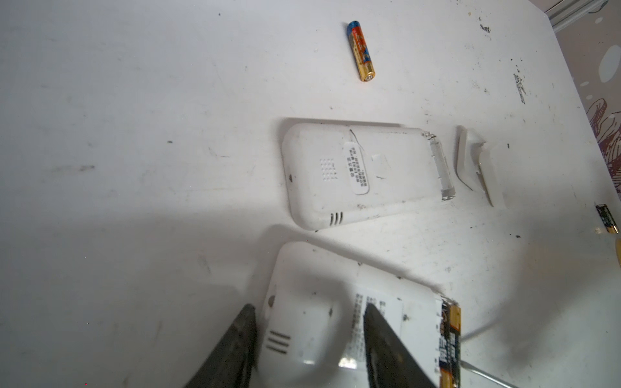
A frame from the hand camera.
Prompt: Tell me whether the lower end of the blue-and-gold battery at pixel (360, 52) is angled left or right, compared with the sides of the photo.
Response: Right.

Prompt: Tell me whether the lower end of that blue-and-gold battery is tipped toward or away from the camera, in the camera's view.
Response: Toward.

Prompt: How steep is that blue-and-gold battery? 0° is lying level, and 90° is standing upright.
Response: 0 deg.

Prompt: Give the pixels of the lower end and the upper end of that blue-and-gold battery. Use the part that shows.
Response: (369, 80) and (351, 22)

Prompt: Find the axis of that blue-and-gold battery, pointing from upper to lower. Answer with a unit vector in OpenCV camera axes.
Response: [0.26, 0.96, -0.11]

